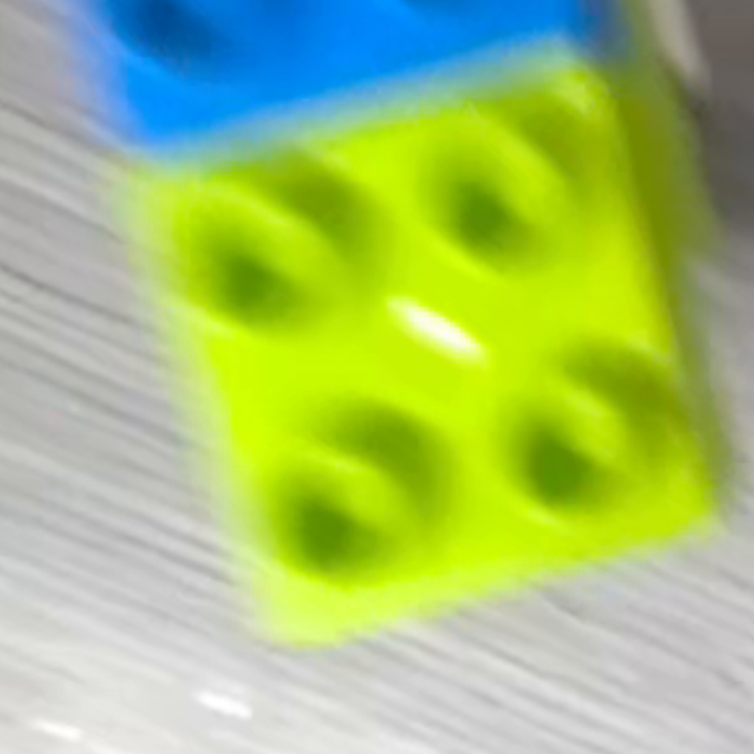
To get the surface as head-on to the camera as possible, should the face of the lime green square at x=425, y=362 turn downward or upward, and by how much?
turn it 8° up
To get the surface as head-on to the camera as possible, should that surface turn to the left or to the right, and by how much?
turn it 14° right
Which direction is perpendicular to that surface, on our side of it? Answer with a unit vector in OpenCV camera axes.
x=-0.26, y=0.15, z=-0.95
